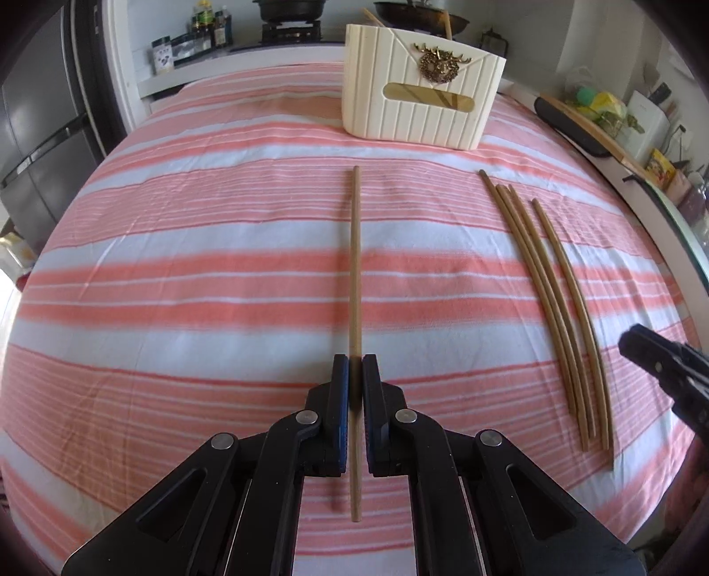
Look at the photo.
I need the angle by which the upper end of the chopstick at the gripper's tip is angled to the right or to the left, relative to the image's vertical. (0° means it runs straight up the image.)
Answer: 0°
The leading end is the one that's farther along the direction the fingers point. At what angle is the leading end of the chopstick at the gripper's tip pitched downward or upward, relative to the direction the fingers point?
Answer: 42° upward
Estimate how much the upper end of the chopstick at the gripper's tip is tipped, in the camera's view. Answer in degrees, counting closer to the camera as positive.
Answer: -35
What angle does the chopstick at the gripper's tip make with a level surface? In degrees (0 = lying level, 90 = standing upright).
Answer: 1°
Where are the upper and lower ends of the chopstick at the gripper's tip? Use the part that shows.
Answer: column 355, row 166 and column 354, row 521
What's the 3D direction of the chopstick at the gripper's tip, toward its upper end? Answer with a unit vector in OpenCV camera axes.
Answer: [0.00, -0.83, 0.55]
